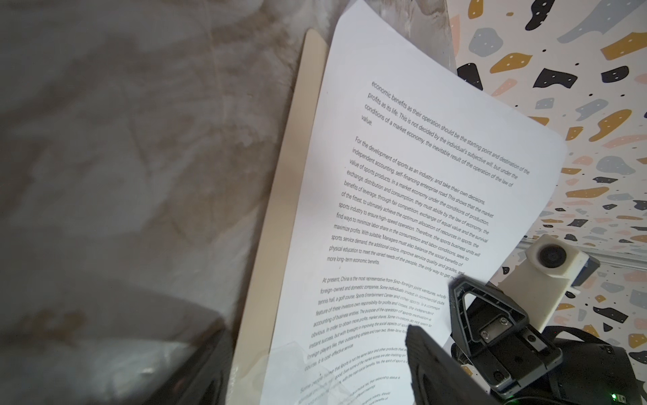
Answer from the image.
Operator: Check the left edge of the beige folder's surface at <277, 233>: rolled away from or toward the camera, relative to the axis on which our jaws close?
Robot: Toward.
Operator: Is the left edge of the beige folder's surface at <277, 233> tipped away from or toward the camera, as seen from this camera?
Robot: Toward.
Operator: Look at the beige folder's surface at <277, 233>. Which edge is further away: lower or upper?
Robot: Lower.
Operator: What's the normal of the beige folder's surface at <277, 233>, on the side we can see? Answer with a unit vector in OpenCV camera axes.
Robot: [0.74, 0.11, -0.67]
